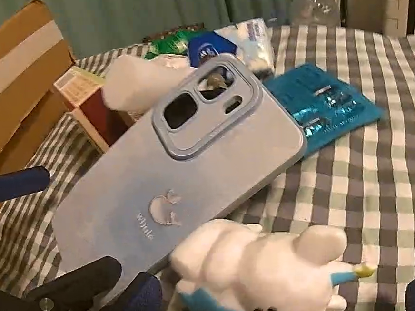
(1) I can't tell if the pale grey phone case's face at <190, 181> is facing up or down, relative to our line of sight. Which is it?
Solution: Up.
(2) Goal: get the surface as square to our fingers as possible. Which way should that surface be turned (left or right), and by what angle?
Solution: Turn it right by 10 degrees.
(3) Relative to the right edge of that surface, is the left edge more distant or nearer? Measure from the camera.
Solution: More distant.
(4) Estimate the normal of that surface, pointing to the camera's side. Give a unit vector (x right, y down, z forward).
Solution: [-0.40, -0.32, -0.86]
